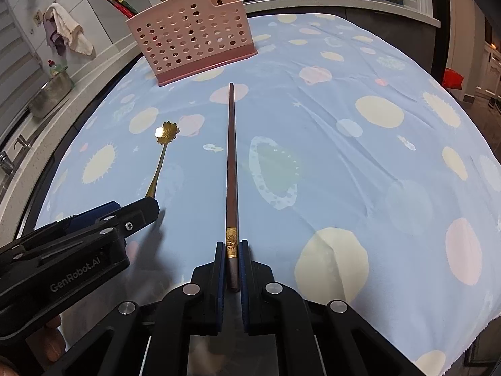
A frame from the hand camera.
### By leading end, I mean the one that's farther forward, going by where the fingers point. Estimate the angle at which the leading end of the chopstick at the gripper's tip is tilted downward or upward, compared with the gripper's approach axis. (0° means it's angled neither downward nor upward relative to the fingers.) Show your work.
Ends: upper <231, 83>; lower <232, 292>
Axis, lower to upper (right, down, forward): (-0.06, -0.80, 0.60)
Fingers: (-0.08, -0.21, 0.97)
Result: upward by 40 degrees

